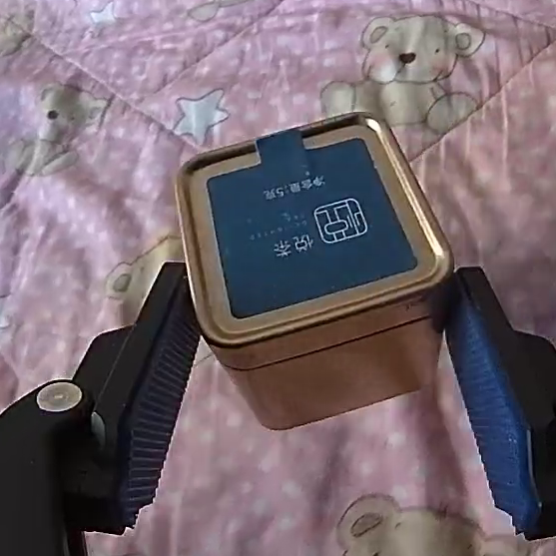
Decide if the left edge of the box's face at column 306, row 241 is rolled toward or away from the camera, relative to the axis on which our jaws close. Away.
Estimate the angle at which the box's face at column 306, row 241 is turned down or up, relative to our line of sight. Up by 32 deg.
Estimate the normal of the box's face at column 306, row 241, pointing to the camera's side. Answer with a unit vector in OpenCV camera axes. [-0.20, -0.47, -0.86]
